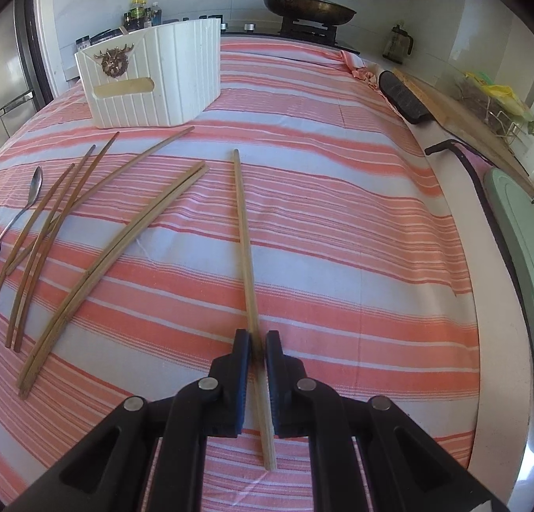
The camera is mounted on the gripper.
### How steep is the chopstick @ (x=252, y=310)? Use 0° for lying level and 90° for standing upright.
0 degrees

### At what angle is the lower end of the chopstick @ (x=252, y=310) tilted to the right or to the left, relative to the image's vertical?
6 degrees right

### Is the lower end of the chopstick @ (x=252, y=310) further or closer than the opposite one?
Closer

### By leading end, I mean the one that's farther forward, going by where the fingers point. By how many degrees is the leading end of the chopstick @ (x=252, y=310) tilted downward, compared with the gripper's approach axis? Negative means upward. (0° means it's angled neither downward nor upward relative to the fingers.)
-48

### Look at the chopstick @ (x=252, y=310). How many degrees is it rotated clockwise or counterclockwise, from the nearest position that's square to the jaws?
9 degrees CCW

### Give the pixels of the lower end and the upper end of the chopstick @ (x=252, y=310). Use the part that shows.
(x=271, y=470) and (x=235, y=149)

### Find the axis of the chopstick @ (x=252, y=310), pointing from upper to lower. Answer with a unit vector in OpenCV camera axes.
(0.13, 0.85, -0.51)

